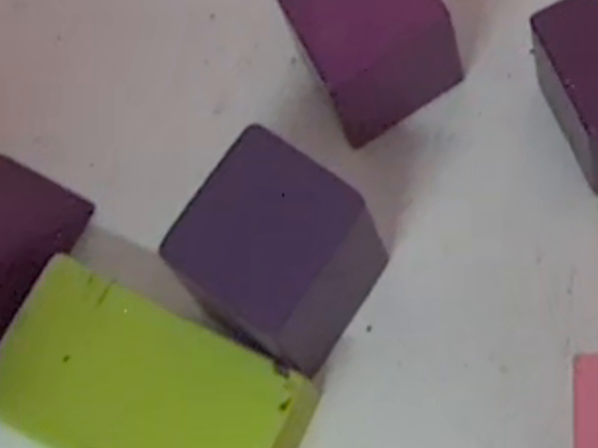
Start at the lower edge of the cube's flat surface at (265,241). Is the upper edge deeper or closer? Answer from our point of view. Deeper.
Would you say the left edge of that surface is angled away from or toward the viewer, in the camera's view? Away.
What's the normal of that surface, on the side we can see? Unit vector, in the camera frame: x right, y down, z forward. (-0.22, -0.33, -0.92)
